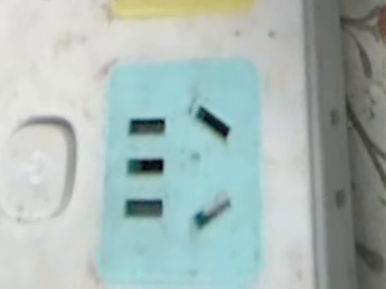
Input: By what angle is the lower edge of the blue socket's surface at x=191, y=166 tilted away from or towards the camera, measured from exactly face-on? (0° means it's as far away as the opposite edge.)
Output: 5° away
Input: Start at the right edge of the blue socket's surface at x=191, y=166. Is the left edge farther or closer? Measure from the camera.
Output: farther
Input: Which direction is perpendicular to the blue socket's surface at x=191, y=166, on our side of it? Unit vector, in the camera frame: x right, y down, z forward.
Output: [-0.34, 0.06, -0.94]
